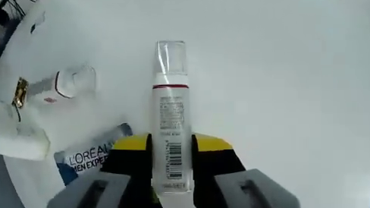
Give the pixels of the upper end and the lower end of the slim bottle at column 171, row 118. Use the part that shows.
column 170, row 40 and column 173, row 194

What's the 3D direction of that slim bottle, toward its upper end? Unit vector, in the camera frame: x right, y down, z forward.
x=-0.05, y=-0.97, z=0.24

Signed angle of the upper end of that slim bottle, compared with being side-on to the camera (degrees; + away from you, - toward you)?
11

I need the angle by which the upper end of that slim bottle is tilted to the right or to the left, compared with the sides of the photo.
1 degree left

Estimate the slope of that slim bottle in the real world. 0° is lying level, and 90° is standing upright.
2 degrees

